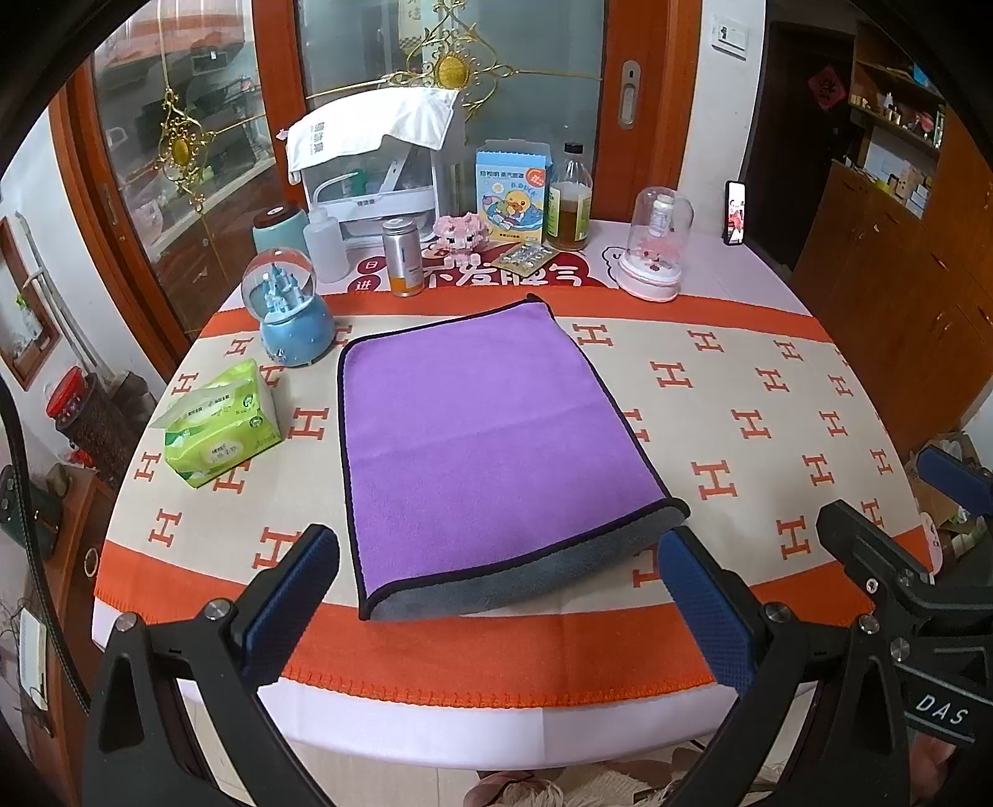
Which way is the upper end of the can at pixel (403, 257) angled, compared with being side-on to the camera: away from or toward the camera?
Toward
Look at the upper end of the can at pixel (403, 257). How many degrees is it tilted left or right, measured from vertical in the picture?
Left by 7°
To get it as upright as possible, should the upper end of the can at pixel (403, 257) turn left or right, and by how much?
Turn it left by 2°
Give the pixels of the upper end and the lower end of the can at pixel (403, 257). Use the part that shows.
(398, 218) and (408, 296)
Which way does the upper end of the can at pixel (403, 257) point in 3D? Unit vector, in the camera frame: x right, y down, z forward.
x=0.00, y=-0.75, z=-0.67
